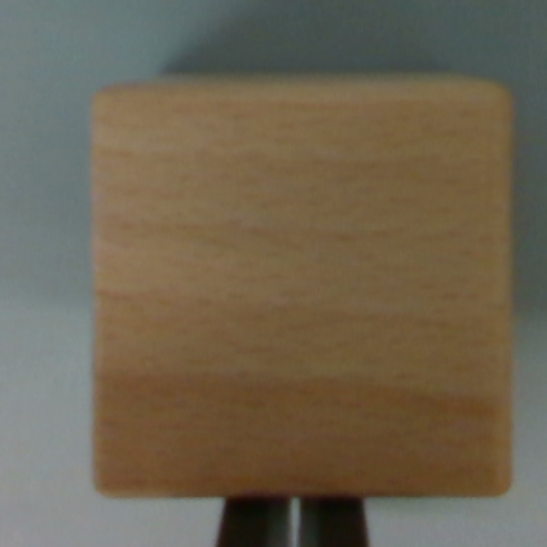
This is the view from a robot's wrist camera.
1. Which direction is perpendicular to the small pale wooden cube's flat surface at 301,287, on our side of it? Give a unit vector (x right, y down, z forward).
[-0.08, 0.17, -0.98]
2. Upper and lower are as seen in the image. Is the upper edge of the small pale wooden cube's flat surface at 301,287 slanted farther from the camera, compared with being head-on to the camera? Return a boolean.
False
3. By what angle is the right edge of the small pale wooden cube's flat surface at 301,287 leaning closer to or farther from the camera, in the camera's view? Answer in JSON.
{"direction": "closer", "degrees": 3}
